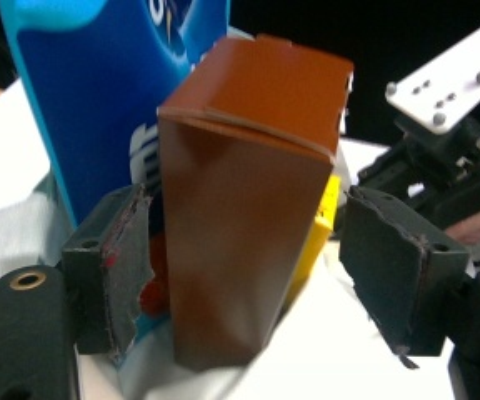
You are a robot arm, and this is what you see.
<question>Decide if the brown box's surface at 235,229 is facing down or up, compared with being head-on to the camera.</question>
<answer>Down.</answer>
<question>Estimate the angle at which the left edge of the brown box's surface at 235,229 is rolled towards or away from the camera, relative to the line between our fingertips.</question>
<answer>17° away.</answer>
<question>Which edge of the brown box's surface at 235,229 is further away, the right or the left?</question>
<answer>Left.</answer>
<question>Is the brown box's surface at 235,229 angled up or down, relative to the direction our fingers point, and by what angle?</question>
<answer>25° down.</answer>
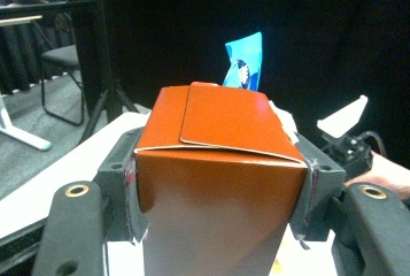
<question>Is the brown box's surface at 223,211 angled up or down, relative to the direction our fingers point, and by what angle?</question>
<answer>9° down.</answer>
